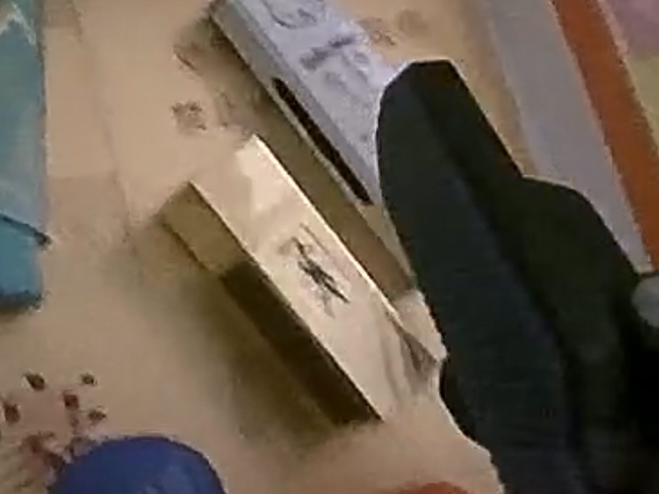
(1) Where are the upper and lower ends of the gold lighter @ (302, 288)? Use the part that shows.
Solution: (200, 167) and (404, 406)
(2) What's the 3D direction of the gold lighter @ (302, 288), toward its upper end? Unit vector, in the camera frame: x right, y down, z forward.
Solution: [-0.64, -0.76, -0.06]
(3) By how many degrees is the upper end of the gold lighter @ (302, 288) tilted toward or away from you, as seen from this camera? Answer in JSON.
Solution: {"direction": "toward", "degrees": 4}
